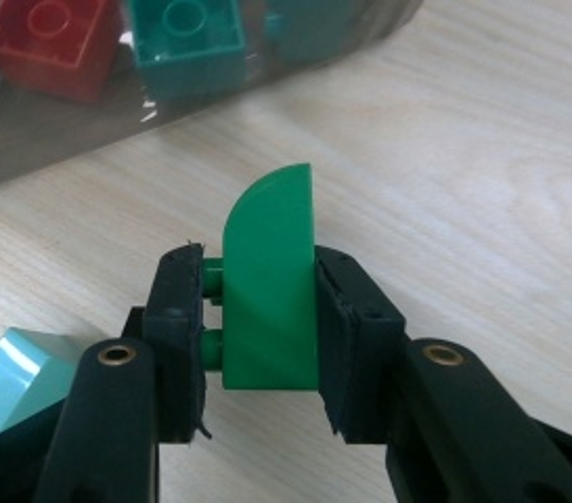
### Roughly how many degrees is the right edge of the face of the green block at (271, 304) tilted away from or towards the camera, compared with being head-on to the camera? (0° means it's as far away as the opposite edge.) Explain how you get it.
Normal (right, down, forward): [0.11, -0.14, -0.98]
Result: away by 5 deg

